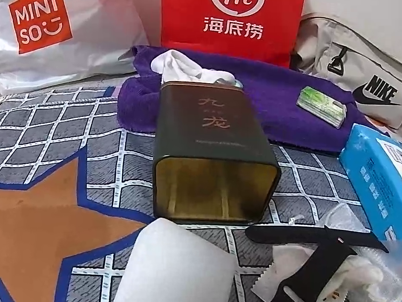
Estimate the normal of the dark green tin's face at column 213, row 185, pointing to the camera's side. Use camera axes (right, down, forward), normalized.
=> [0.06, 0.61, -0.79]
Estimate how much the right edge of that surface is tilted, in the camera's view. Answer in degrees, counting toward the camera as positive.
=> -7
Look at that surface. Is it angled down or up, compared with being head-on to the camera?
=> Down.
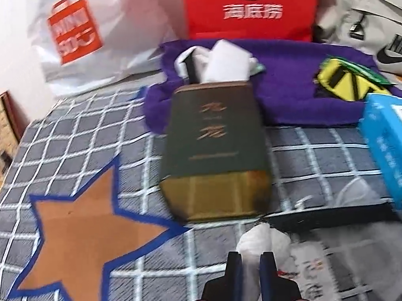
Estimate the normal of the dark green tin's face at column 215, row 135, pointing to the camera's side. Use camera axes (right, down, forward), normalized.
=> [-0.13, -0.71, -0.69]
